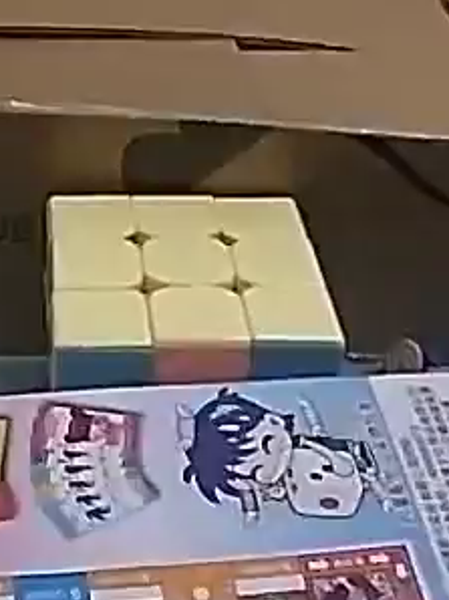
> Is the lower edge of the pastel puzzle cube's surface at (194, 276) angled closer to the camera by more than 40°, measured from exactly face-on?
yes
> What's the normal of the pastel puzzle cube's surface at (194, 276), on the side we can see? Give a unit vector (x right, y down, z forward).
x=0.07, y=-0.80, z=-0.60
